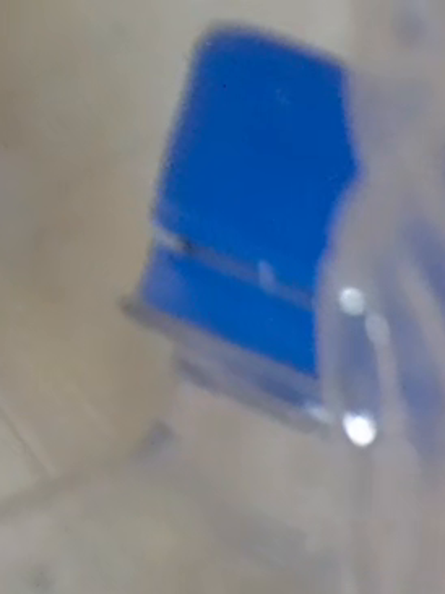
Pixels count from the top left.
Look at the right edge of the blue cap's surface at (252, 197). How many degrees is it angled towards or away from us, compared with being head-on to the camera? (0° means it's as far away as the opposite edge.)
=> Towards by 40°
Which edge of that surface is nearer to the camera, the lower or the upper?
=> Lower
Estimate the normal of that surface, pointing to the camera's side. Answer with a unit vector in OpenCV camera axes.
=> [-0.64, -0.25, -0.73]
